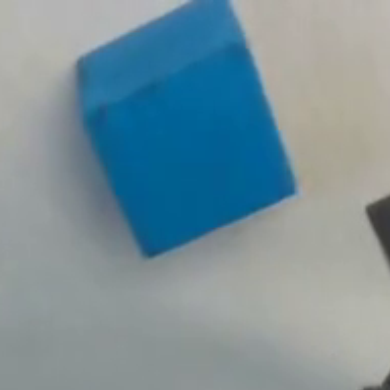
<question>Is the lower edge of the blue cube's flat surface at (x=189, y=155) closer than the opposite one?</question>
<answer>no</answer>
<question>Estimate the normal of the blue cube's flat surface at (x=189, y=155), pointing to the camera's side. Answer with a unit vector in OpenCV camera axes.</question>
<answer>(0.10, 0.39, -0.91)</answer>
